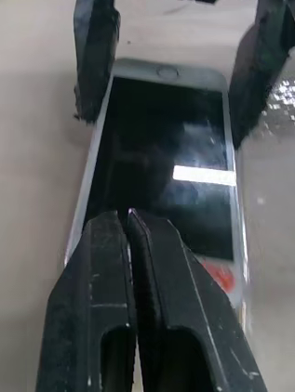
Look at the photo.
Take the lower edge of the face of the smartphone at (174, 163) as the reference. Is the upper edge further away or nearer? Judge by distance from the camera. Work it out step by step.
Normal (right, down, forward): [0.14, -0.61, -0.78]
Result: Further away.
